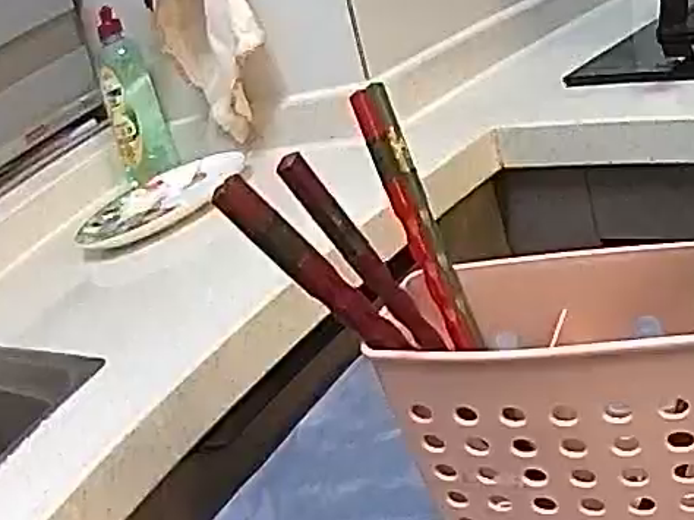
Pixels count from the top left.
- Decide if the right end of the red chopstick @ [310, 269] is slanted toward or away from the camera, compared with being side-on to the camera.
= away from the camera
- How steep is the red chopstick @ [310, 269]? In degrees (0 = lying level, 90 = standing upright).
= 65 deg
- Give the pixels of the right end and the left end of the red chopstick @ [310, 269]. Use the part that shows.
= [402, 353] and [220, 184]
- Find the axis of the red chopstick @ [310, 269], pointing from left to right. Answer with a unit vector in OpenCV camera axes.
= (0.70, 0.64, 0.33)
